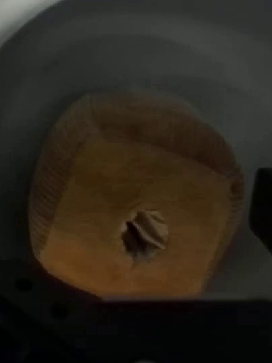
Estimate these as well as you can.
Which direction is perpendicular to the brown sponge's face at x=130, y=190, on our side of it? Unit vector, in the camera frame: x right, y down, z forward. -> x=0.12, y=0.31, z=-0.94
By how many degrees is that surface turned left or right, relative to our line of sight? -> right by 7 deg
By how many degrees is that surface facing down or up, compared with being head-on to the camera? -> down by 19 deg
